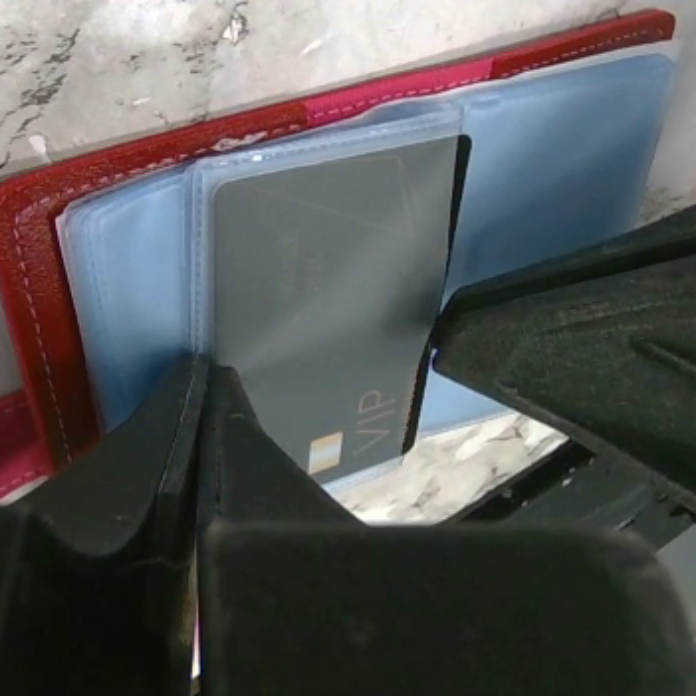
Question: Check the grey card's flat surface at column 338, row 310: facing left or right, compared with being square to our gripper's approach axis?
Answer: right

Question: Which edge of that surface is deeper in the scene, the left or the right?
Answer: right

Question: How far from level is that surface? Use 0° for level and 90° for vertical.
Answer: 5 deg

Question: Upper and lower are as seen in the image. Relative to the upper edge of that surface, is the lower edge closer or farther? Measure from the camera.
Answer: farther

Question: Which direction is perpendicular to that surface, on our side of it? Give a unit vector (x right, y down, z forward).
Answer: x=0.53, y=0.54, z=-0.66

